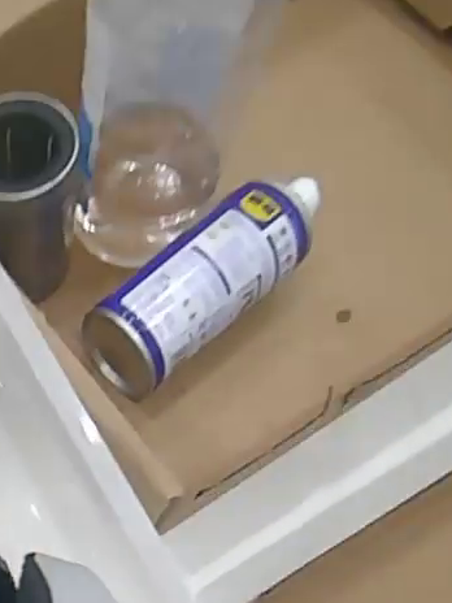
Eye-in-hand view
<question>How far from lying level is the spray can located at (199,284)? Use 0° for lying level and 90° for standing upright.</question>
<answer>3°.</answer>
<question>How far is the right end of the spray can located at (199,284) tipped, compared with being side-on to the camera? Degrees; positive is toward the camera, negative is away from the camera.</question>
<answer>-31</answer>
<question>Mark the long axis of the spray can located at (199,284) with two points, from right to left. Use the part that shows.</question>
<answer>(313,179) and (102,375)</answer>
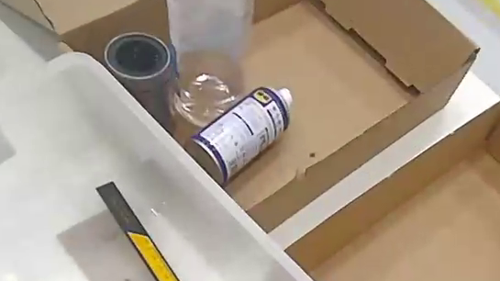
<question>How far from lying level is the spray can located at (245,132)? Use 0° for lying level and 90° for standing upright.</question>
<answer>2°.</answer>
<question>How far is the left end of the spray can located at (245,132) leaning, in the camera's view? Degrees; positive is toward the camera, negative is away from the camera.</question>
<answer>33</answer>
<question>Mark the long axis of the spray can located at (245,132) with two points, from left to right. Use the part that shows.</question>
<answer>(202,169) and (291,92)</answer>
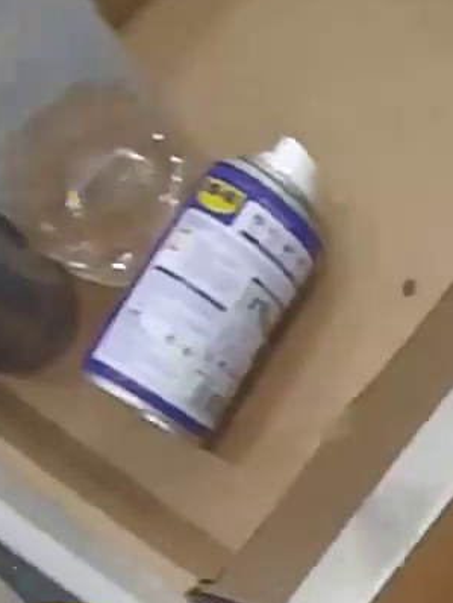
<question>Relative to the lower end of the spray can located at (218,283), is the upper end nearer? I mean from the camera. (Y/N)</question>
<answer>N</answer>
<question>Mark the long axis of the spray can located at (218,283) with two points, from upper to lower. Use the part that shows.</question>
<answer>(295,140) and (150,421)</answer>
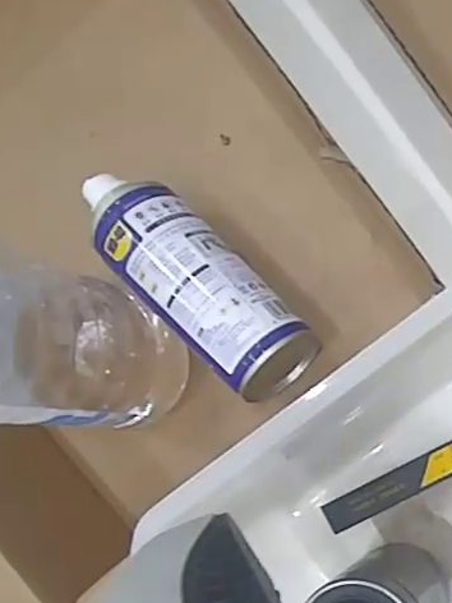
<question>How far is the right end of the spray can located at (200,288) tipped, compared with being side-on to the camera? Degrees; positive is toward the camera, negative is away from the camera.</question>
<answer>29</answer>
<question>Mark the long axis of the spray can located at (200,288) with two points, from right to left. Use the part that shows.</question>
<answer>(293,381) and (89,177)</answer>
